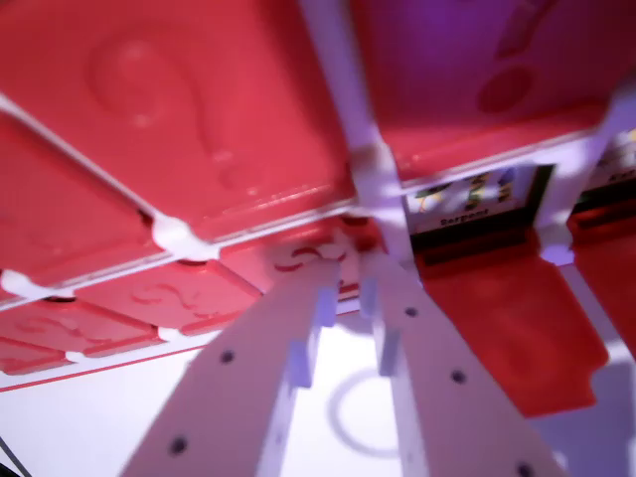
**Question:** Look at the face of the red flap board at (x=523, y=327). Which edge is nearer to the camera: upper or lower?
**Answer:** lower

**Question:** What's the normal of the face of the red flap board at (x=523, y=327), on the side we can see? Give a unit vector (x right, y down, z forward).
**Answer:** [-0.31, -0.52, -0.80]

